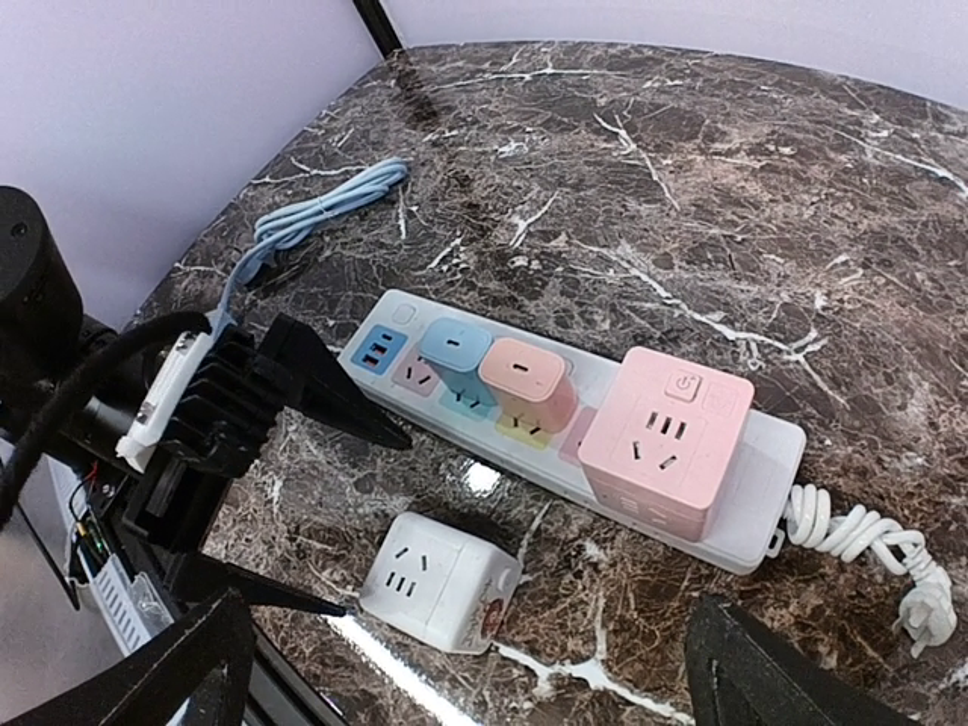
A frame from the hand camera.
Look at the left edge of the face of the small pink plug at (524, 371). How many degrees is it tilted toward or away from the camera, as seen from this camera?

away by 17 degrees

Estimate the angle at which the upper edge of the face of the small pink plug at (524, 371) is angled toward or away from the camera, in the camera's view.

away by 27 degrees

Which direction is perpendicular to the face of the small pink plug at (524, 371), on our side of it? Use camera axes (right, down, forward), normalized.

[-0.33, -0.45, -0.83]

